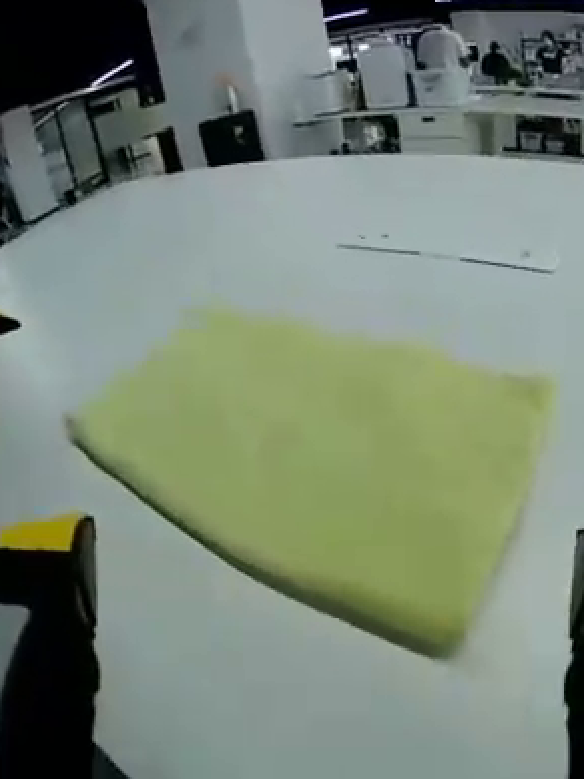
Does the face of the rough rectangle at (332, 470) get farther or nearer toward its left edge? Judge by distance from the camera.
farther
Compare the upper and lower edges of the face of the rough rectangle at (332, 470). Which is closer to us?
lower
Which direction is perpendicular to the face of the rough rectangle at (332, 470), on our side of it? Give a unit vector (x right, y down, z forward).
(-0.22, -0.73, -0.65)
